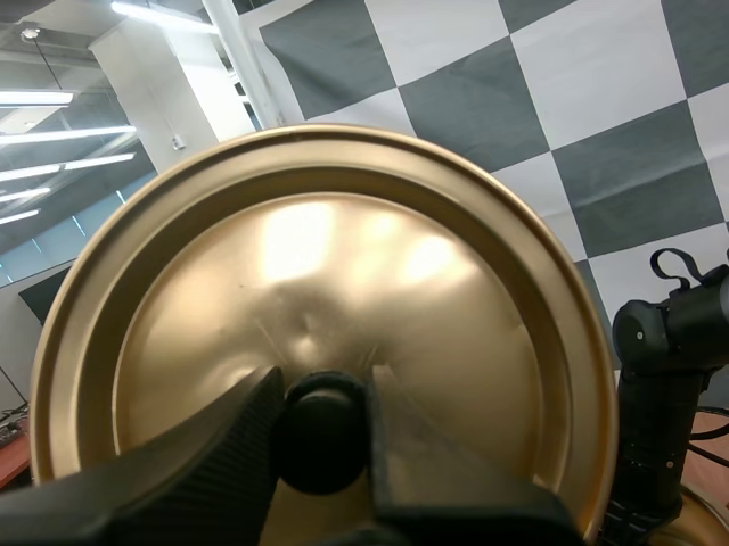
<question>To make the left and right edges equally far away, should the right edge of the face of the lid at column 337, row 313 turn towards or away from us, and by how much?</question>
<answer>Turn it away from us by 6 deg</answer>
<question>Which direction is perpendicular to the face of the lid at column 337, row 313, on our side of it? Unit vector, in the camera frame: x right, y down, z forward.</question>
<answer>[-0.04, -0.11, -0.99]</answer>
